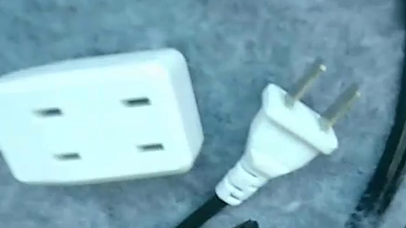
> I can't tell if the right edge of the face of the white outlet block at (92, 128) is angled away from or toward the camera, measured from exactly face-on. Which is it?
toward the camera
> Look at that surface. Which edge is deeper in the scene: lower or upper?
the lower edge
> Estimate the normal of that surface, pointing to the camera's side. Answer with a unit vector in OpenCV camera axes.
(-0.23, 0.29, -0.93)
